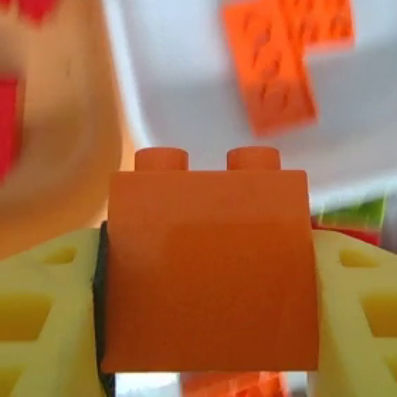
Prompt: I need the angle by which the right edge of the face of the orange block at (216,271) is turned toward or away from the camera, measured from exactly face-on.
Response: 3° away.

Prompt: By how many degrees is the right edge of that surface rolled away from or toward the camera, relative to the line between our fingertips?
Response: 2° away.

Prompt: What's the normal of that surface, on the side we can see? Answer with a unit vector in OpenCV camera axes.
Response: (0.02, -0.17, -0.99)

